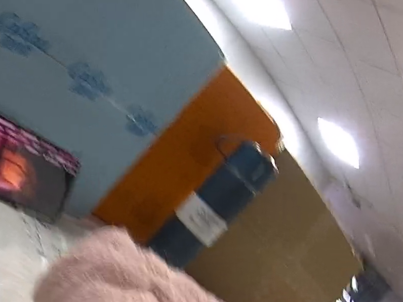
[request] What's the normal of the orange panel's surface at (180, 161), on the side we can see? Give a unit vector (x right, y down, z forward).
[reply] (0.39, 0.33, -0.86)
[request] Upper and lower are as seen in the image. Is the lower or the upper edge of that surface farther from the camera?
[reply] lower
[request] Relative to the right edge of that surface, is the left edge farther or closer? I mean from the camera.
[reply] closer
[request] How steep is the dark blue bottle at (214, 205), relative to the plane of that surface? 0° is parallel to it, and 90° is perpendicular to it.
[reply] 2 degrees
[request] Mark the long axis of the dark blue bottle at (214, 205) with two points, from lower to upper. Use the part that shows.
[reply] (162, 261) and (264, 149)
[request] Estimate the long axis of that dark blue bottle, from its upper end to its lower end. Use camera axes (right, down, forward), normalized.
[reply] (-0.66, 0.75, -0.05)
